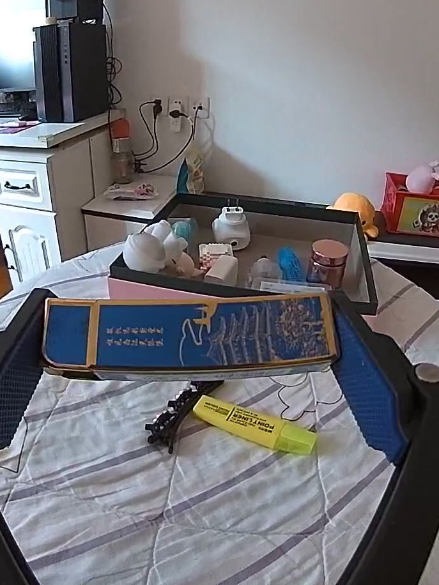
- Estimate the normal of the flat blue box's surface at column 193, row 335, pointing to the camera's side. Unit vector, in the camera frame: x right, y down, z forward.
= (0.06, -0.41, -0.91)
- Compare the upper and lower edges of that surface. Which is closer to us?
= Lower
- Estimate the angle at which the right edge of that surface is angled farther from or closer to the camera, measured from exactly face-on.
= 0 degrees
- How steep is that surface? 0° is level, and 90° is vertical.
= 31 degrees
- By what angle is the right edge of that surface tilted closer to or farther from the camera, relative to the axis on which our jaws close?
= 1 degree closer
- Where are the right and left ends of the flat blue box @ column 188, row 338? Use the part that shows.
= column 335, row 327 and column 41, row 336
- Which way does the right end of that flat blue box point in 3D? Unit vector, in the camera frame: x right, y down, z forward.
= (1.00, -0.04, 0.09)
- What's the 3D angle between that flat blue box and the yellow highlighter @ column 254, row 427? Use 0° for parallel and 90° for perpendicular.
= 33 degrees
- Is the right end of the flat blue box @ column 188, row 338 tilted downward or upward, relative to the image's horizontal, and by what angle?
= 2 degrees up
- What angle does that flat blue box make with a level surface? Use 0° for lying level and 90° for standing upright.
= 1 degree
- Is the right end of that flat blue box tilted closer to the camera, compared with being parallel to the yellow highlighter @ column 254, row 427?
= No
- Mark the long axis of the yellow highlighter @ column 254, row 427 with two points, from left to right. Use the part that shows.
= column 194, row 403 and column 314, row 448
